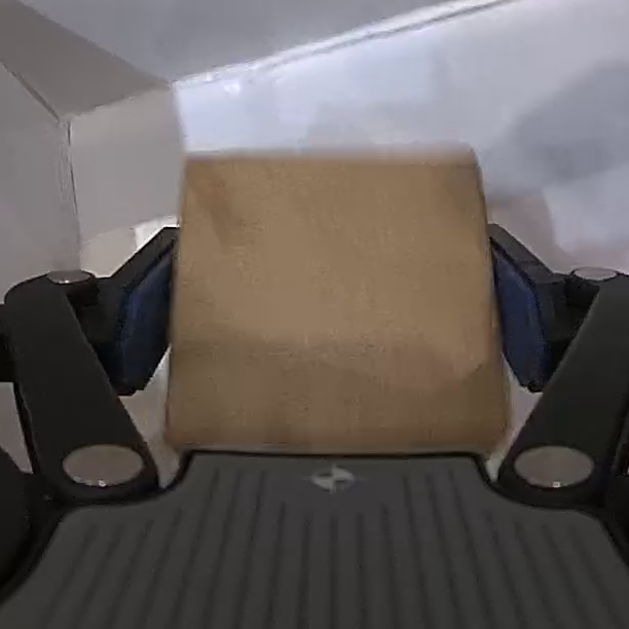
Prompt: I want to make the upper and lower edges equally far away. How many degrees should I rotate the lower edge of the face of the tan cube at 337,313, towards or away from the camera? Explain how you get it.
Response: Normal (right, down, forward): x=-0.05, y=-0.33, z=-0.94
Result: turn it away from the camera by 19 deg

